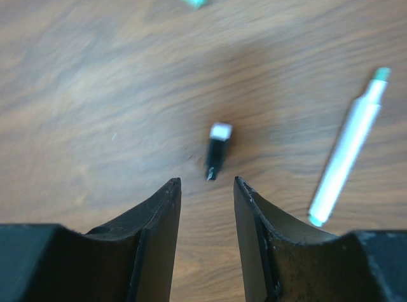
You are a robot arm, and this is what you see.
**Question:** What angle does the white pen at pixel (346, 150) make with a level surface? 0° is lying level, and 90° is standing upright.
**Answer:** 1°.

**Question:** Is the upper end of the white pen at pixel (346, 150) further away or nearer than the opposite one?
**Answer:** Nearer.

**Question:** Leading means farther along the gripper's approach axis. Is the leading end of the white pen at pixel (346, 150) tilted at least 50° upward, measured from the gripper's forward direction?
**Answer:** Yes.

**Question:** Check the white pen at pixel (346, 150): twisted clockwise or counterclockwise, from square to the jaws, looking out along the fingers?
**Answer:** CW.

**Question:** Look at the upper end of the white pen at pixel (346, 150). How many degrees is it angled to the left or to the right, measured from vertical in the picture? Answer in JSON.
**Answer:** {"direction": "right", "degrees": 25}

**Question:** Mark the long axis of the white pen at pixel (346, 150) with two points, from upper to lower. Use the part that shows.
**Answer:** (384, 67) and (313, 224)

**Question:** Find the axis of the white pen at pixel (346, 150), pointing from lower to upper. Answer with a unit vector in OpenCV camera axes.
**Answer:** x=0.22, y=-0.91, z=-0.35

